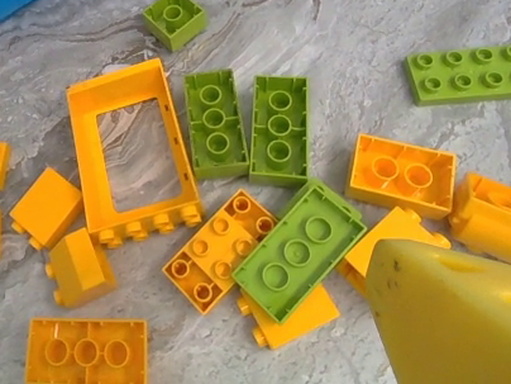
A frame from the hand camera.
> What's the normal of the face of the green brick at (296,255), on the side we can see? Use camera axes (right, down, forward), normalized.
(-0.07, -0.29, -0.95)
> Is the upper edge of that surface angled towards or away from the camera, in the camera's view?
away
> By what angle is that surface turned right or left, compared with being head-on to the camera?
0°
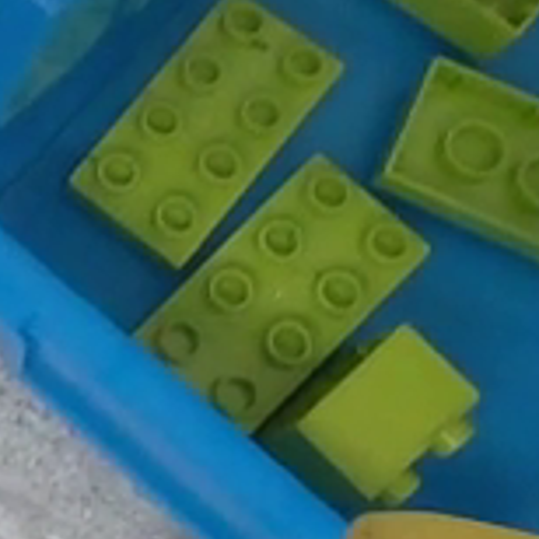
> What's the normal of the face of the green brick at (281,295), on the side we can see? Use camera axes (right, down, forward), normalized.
(0.25, -0.21, -0.95)
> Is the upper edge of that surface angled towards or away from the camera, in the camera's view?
away
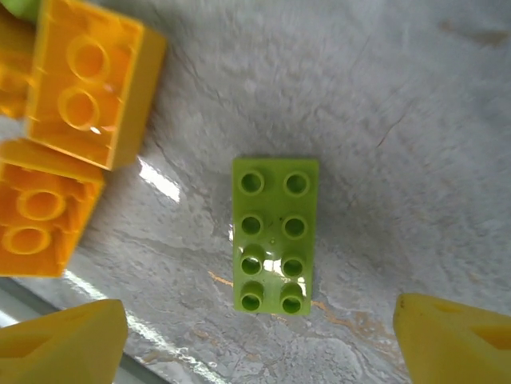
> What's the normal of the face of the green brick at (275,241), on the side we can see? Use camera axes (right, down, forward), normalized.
(-0.11, 0.24, -0.96)
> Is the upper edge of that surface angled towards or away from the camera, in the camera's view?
towards
